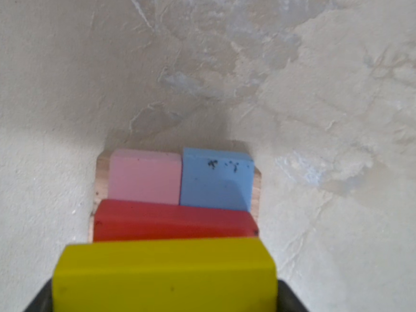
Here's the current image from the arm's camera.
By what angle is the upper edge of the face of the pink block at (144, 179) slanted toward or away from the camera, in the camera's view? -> 10° toward
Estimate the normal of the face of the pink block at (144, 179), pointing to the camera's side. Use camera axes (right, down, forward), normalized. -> x=0.13, y=0.10, z=-0.99
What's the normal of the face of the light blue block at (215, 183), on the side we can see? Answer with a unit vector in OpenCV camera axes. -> x=0.11, y=0.19, z=-0.98
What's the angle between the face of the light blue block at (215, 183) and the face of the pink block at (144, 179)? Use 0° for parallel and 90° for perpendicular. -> 5°
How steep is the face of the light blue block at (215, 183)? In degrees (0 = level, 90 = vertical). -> 2°
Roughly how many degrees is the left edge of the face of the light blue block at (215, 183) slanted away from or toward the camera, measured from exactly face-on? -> 8° toward
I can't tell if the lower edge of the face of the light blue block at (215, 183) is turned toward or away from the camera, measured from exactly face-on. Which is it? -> away
